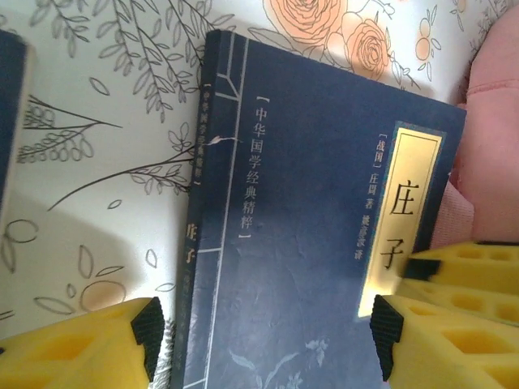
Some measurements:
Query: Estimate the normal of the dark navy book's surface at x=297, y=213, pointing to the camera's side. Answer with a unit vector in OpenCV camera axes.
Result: (0.51, 0.21, -0.83)
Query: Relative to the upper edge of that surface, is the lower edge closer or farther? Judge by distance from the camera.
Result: Farther
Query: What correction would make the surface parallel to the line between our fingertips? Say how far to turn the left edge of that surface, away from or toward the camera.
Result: Turn it 32 degrees away from the camera
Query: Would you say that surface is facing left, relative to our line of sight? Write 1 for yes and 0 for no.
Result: 0
